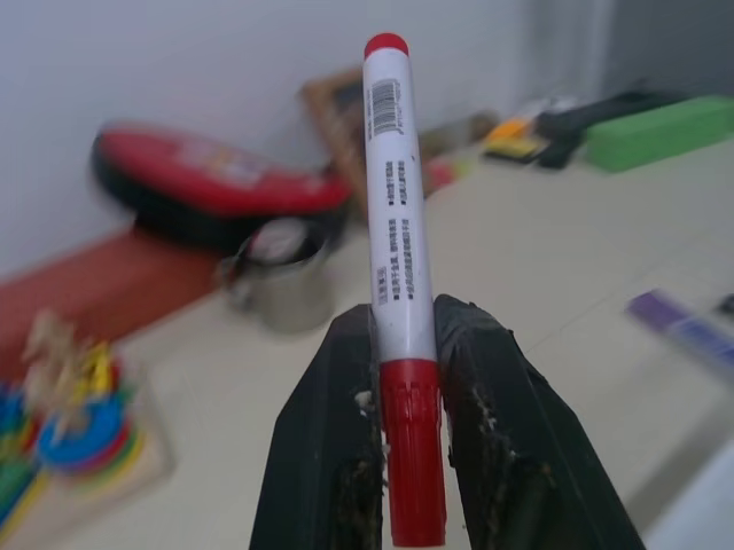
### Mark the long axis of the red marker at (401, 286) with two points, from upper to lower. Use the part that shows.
(383, 33) and (418, 546)

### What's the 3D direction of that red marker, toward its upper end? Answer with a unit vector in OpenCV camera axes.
(-0.03, -0.90, 0.43)

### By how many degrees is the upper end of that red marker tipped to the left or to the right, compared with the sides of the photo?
4° to the left.

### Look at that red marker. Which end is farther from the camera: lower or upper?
The upper end.

